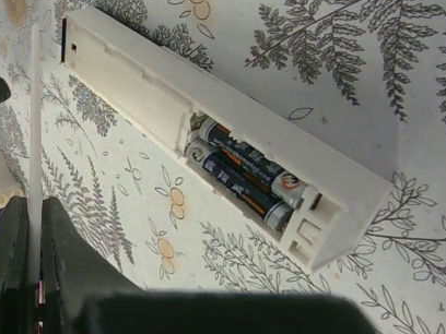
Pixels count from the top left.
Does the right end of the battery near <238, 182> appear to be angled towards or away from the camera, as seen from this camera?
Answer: towards the camera
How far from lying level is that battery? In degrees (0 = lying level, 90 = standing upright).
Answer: 3°
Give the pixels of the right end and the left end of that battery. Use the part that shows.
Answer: <287, 224> and <192, 142>
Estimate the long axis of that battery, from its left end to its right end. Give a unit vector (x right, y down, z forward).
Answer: (0.64, 0.58, -0.50)
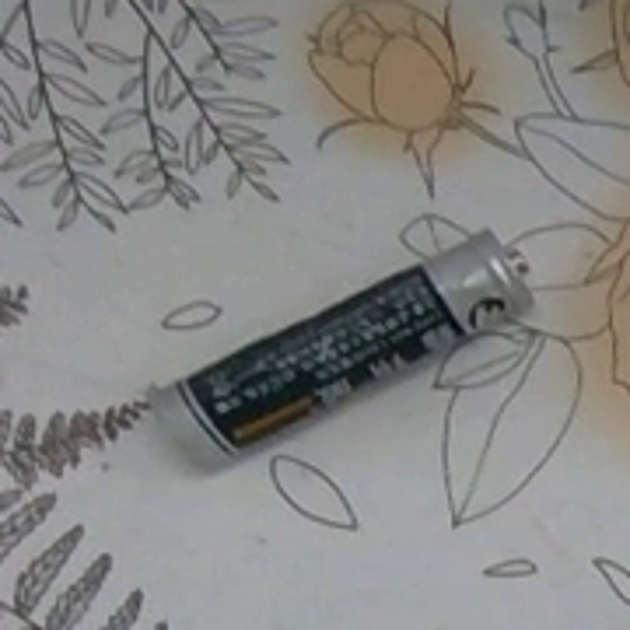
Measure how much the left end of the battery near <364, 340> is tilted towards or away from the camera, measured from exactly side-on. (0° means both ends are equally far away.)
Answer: away from the camera by 6°
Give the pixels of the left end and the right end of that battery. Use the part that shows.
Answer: <191, 424> and <525, 261>
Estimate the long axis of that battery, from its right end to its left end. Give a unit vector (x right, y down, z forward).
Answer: (-0.86, 0.50, 0.11)
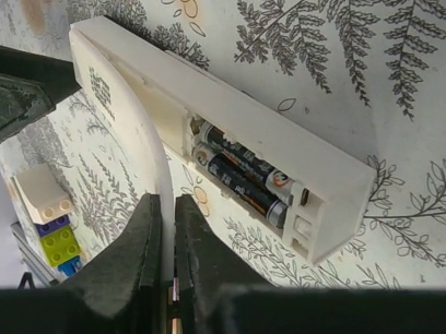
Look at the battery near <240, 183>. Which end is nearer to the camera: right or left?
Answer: the right end
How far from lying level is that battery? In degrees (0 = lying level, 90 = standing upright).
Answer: 1°
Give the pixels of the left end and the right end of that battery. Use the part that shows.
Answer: <195, 147> and <287, 221>
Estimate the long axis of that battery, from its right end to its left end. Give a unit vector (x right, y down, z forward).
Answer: (-0.65, -0.52, 0.56)
